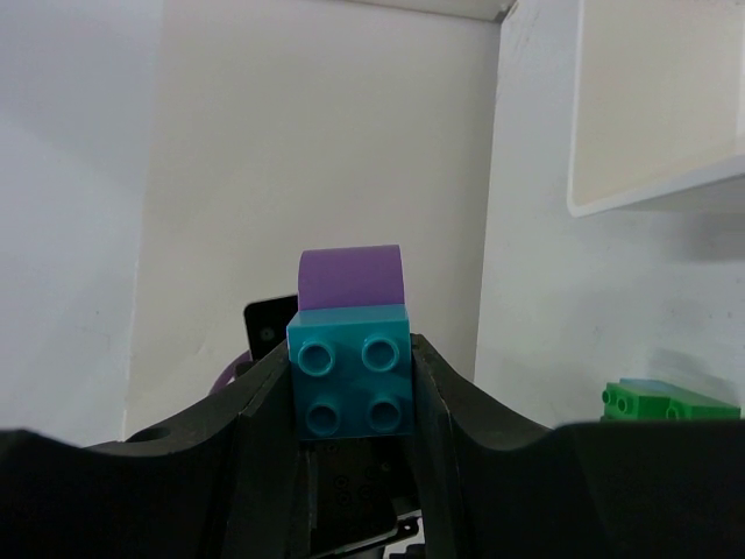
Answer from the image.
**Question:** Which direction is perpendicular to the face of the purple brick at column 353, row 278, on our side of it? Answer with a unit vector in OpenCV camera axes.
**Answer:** [0.04, -0.53, -0.85]

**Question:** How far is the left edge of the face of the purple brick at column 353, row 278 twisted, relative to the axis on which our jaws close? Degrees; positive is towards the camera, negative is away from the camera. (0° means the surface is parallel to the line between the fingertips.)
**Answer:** 3

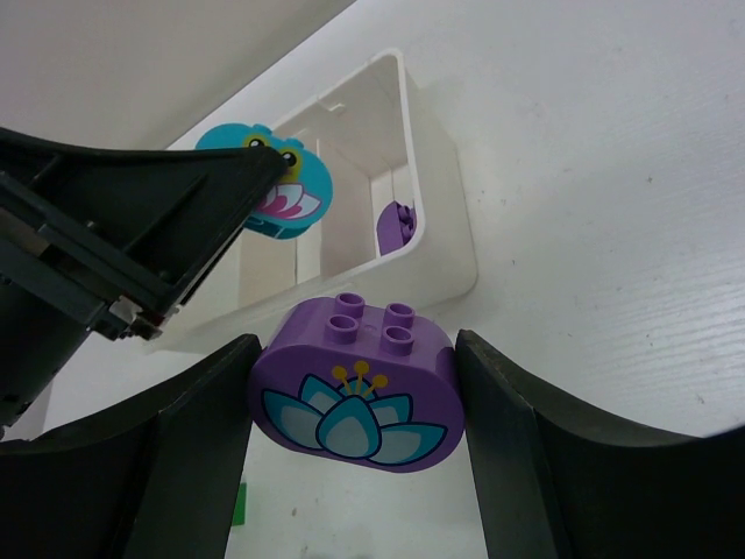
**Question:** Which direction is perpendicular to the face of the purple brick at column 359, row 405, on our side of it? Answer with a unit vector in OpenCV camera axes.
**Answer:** [-0.10, 0.48, -0.87]

